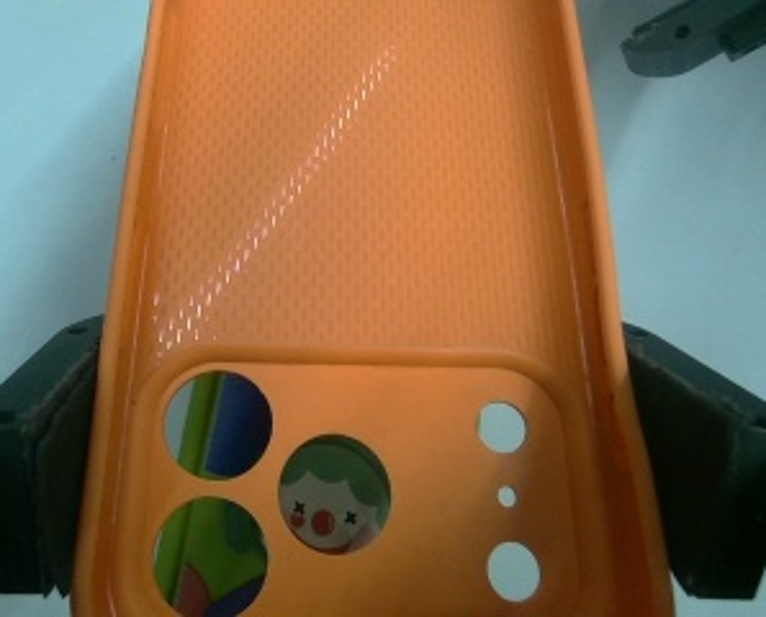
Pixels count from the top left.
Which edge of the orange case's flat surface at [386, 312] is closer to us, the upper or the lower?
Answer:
lower
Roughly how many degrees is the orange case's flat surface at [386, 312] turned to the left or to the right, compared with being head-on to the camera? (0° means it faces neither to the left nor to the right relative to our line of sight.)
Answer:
10° right
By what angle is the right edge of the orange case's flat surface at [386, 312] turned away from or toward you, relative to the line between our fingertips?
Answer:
1° away
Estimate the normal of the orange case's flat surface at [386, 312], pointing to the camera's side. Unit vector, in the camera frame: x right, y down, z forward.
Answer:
(0.16, -0.31, -0.94)
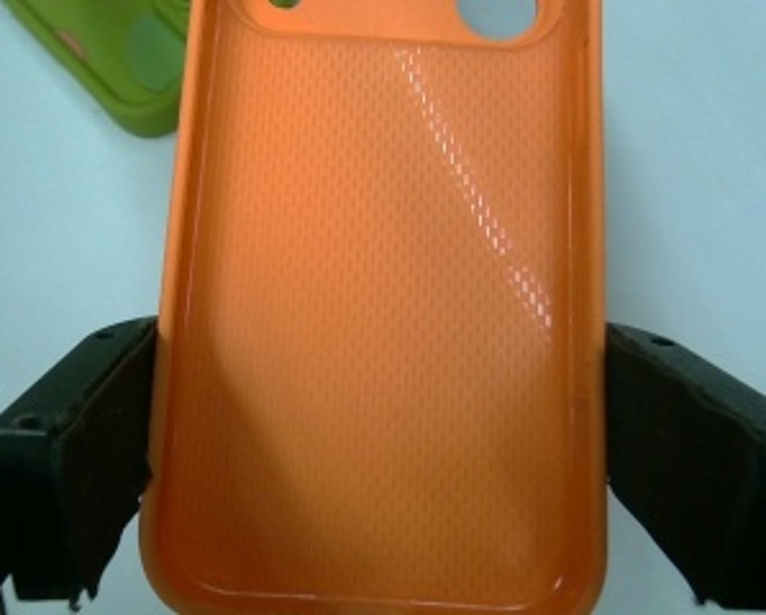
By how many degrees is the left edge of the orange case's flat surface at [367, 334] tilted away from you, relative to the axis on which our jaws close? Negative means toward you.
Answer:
2
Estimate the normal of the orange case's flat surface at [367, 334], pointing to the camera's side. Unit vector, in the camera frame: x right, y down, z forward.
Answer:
(0.09, -0.14, -0.99)
